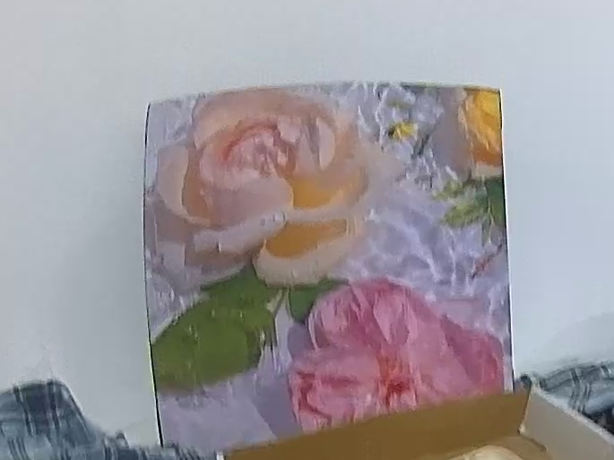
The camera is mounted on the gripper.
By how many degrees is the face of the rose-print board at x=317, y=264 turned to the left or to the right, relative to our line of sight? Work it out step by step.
Normal (right, down, forward): (0.04, -0.19, -0.98)
Result: 4 degrees right
